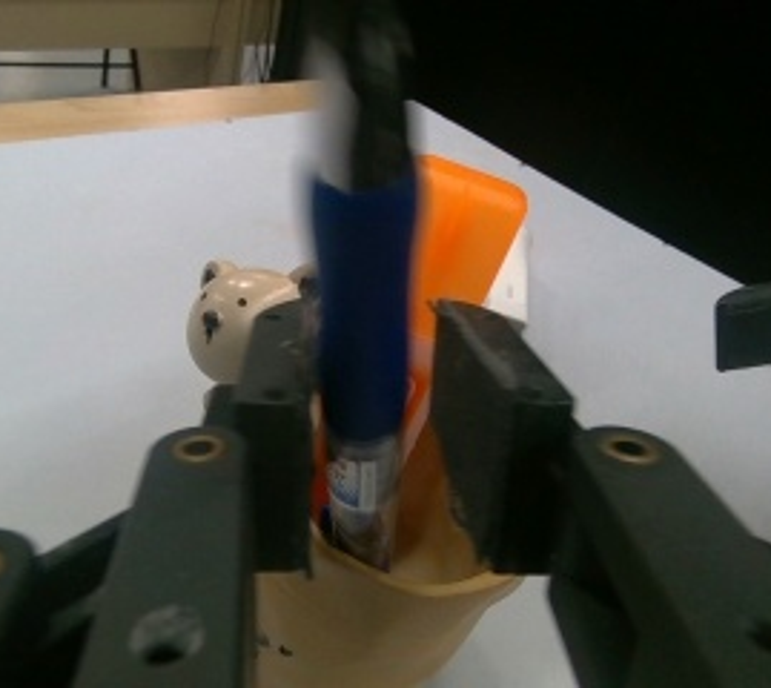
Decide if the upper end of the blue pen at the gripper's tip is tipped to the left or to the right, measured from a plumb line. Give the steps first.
Ends: upper (368, 0); lower (359, 564)
Axis, lower to upper (right, down, forward): x=0.03, y=-0.87, z=-0.50
Up: x=0.27, y=-0.75, z=-0.60
Result: Left
